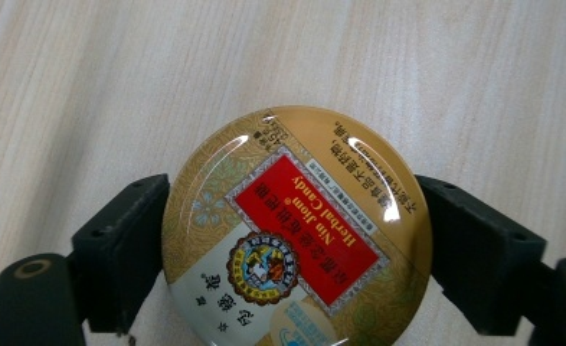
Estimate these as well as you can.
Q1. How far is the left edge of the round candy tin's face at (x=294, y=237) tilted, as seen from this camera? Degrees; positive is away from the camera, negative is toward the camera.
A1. -5

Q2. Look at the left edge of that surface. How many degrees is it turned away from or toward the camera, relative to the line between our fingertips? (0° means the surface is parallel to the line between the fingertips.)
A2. away from the camera by 1°

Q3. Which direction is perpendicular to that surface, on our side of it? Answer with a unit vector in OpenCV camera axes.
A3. [0.06, -0.13, -0.99]

